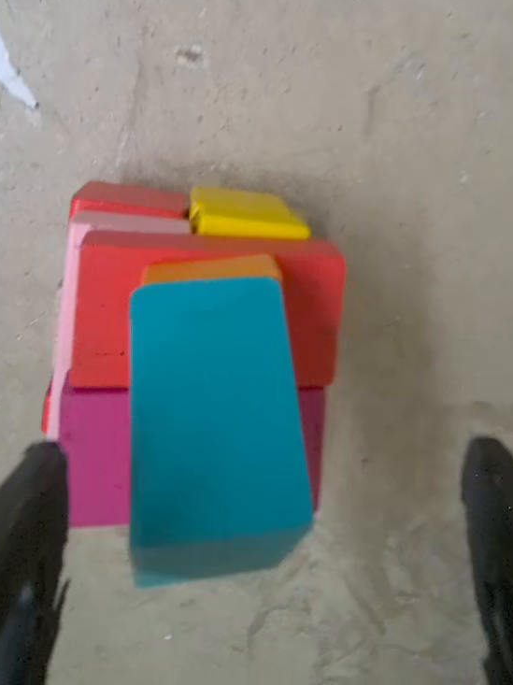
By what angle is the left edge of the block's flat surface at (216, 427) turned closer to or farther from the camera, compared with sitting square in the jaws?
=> Closer by 8 degrees
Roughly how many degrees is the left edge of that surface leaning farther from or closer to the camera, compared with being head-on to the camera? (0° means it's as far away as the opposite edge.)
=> Closer by 5 degrees
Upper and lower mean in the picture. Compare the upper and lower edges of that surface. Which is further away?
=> Upper
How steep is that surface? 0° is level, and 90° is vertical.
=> 38 degrees
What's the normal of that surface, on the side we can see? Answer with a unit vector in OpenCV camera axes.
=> (0.14, -0.26, -0.95)
